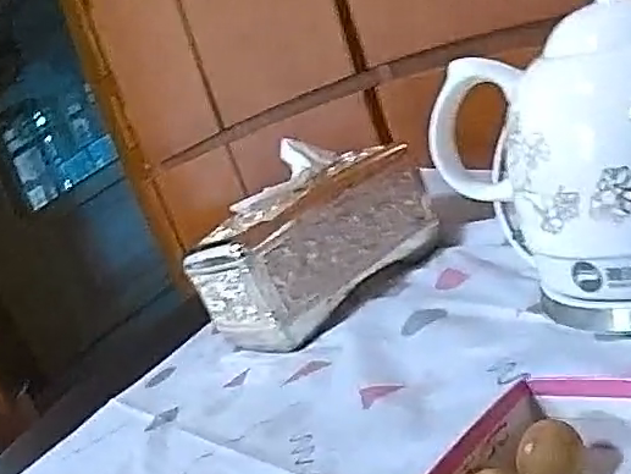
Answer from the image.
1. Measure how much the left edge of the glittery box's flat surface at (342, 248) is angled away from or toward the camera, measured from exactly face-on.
Toward the camera by 31 degrees
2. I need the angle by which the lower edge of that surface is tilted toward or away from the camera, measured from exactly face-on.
Toward the camera by 1 degree
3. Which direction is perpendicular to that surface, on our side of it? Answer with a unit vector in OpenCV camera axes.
[0.49, -0.04, -0.87]
